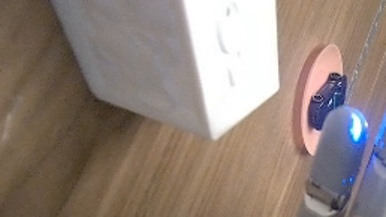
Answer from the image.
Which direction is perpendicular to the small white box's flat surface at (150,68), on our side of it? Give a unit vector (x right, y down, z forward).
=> x=-0.64, y=0.41, z=-0.65
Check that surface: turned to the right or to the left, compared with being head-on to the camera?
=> To the left
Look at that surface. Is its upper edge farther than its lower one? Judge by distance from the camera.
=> No
